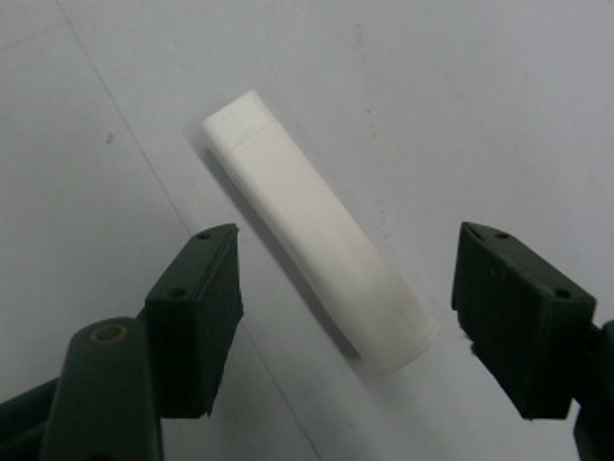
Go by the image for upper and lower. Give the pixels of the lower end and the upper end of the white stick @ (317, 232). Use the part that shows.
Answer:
(413, 359) and (221, 106)
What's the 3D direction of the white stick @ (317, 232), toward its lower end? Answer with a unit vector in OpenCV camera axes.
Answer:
(0.60, 0.80, 0.00)
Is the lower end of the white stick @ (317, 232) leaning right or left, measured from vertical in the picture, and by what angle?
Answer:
Right by 37°
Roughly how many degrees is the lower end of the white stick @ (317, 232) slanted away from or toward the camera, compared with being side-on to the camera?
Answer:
Away by 1°
